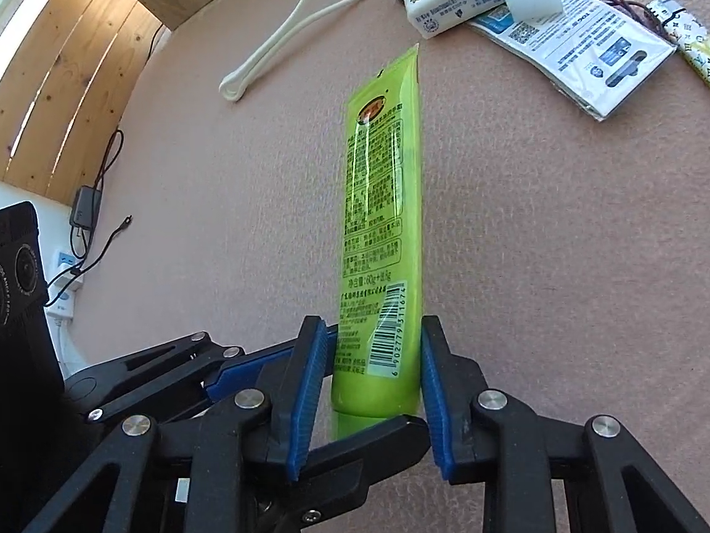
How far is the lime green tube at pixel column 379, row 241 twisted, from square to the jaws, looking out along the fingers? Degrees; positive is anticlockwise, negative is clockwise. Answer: -2
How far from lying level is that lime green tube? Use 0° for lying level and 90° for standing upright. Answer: 1°
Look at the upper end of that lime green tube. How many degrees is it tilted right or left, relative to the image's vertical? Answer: 2° right
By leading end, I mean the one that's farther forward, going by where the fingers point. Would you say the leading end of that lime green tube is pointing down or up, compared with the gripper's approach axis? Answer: up
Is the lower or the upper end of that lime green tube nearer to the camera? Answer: lower
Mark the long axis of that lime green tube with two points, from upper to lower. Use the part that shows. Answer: column 384, row 43 and column 372, row 439
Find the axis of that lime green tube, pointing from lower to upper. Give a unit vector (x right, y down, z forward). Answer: x=0.05, y=-0.97, z=0.23
